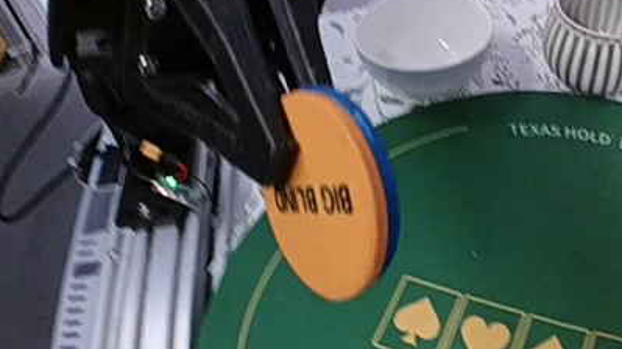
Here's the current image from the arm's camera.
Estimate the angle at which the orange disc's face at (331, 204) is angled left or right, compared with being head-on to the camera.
57 deg left
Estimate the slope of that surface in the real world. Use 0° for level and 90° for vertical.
61 deg
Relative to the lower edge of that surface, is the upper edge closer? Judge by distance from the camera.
yes
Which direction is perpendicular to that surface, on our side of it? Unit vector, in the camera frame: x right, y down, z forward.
(-0.84, 0.16, -0.51)
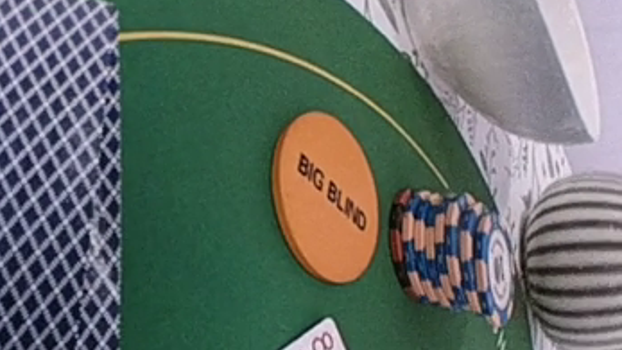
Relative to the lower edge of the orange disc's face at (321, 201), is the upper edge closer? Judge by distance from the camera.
no
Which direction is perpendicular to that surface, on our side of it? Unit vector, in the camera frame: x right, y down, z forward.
(0.79, -0.19, -0.58)
